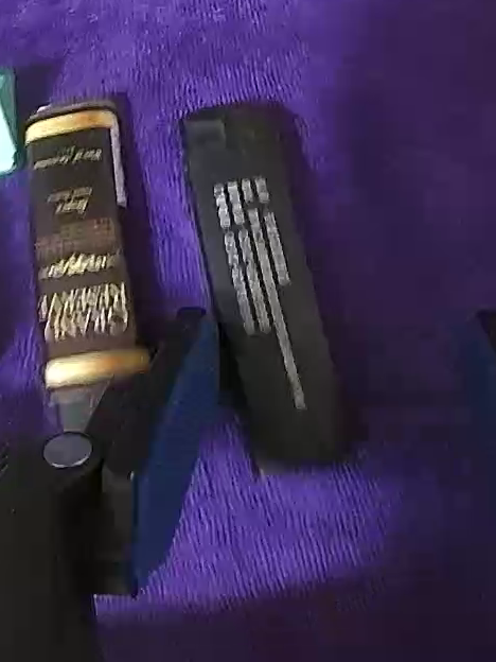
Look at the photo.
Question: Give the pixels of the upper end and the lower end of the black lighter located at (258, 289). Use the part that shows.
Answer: (220, 106) and (303, 470)

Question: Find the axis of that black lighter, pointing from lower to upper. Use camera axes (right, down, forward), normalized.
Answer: x=-0.21, y=-0.97, z=0.13

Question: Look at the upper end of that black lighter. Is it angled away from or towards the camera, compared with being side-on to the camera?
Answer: Away.

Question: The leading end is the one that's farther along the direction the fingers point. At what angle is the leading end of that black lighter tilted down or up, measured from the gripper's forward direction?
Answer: Up by 54°.

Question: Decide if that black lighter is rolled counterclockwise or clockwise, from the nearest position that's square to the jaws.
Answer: Counterclockwise.

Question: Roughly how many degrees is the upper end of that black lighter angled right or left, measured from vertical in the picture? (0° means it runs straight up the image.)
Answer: Left by 13°.

